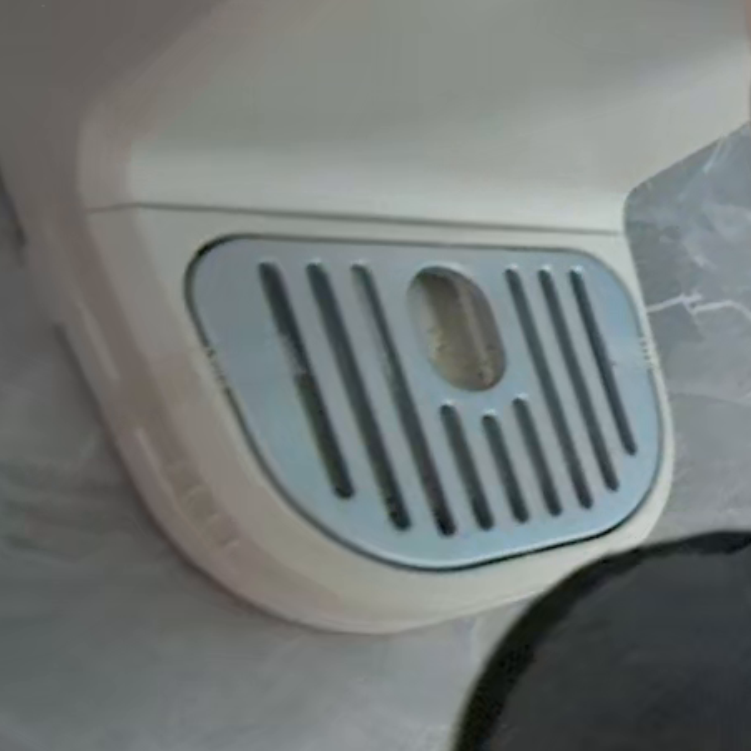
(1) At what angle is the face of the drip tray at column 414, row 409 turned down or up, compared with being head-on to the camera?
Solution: Up by 21°
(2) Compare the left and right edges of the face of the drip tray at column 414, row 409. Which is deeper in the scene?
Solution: The right edge
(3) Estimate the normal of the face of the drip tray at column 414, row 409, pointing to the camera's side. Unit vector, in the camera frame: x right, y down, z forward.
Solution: [0.47, -0.33, -0.82]
